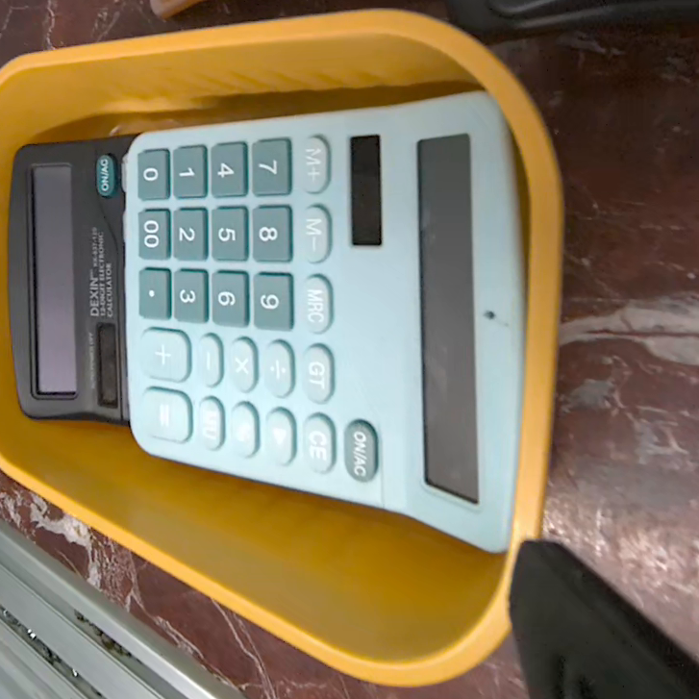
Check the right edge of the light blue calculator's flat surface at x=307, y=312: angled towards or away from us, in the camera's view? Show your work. Normal (right, down, forward): (-0.34, 0.17, -0.92)
Result: Towards.
